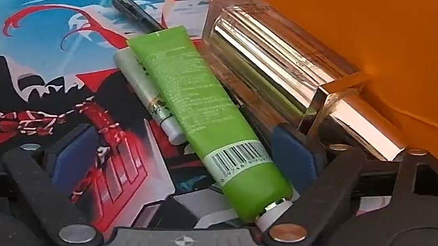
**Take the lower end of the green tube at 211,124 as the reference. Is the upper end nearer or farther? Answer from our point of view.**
farther

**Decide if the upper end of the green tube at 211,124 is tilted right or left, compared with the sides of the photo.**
left

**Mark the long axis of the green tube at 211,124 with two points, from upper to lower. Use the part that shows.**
147,28 and 276,218

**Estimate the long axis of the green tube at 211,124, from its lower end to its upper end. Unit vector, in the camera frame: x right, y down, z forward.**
x=-0.49, y=-0.71, z=0.51

